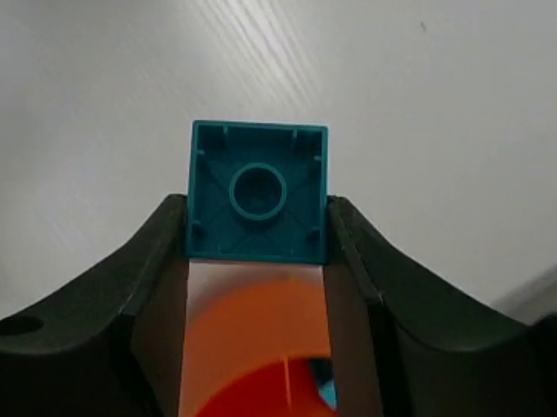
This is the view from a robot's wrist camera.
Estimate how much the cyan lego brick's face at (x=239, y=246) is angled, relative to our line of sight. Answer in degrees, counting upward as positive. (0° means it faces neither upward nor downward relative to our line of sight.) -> 11
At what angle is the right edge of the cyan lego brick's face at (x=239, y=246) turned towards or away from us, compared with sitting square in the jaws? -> away by 1°
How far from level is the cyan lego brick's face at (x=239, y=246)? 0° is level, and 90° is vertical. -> 47°
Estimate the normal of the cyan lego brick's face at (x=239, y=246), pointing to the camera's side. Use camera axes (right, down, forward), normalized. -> [0.04, -0.25, -0.97]
